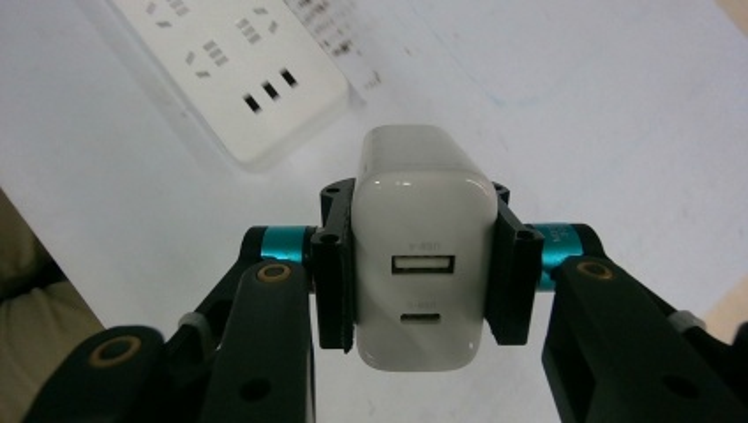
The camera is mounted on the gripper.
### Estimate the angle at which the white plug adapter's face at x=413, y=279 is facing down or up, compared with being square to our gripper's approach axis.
down by 1 deg

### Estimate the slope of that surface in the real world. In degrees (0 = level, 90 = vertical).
27 deg

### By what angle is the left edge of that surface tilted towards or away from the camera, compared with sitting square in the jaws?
0 deg

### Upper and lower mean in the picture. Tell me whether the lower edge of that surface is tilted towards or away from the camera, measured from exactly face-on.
away

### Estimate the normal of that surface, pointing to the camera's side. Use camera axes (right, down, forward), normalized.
x=0.01, y=0.33, z=-0.94

